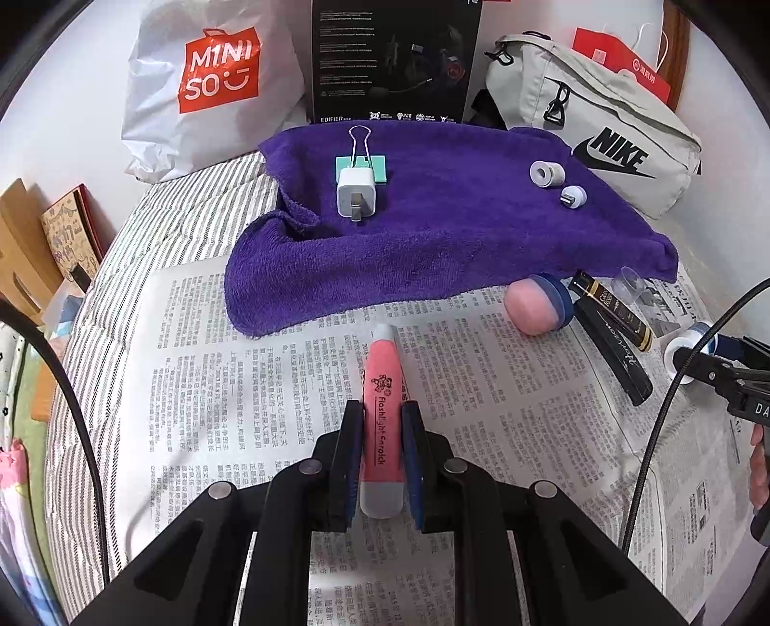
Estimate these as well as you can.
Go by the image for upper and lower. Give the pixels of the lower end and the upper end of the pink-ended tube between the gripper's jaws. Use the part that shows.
(382,518) and (382,324)
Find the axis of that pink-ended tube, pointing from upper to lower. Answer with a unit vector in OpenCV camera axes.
(0.01, 0.84, -0.54)
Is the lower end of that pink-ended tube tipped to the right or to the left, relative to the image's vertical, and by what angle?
0 deg.
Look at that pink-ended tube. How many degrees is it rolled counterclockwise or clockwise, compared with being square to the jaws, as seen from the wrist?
0 deg.
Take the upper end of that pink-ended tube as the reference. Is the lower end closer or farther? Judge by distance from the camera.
Closer.
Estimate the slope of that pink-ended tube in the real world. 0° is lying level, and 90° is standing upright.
5 deg.
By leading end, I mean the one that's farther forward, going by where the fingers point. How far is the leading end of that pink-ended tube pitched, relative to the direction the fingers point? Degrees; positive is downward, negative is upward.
-46
